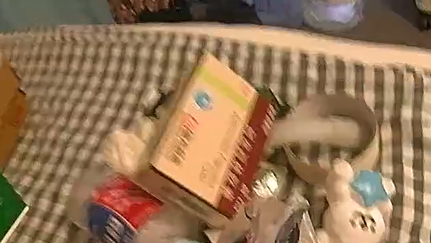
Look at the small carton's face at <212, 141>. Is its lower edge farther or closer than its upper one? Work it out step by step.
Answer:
Normal (right, down, forward): [0.52, -0.36, -0.77]
Result: Closer.
